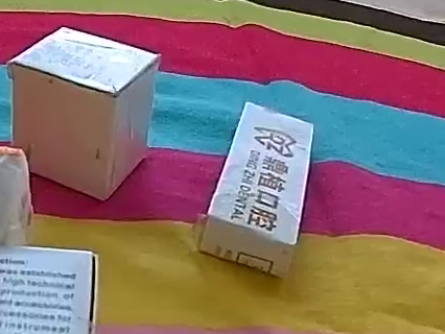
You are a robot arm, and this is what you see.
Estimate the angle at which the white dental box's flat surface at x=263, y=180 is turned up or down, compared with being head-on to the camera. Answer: up by 54°
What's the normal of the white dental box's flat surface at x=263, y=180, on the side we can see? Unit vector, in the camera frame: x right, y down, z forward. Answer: (0.22, -0.79, -0.57)
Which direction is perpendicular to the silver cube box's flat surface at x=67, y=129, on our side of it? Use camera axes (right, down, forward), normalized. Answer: (-0.35, 0.49, -0.80)
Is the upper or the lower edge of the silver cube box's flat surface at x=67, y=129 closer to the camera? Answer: the upper edge
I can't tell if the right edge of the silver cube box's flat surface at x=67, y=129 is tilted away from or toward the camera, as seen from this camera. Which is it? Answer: toward the camera
